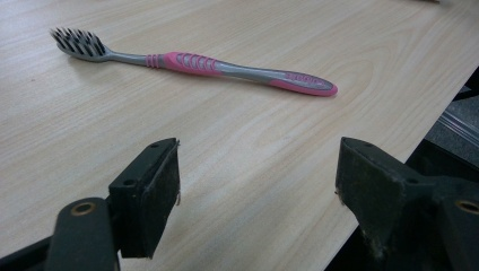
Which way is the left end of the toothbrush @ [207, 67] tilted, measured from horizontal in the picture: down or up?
Up
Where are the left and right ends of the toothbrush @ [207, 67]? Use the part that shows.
[51, 45] and [338, 87]
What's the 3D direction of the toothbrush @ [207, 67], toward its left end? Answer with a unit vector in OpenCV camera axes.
(-0.99, -0.14, -0.03)
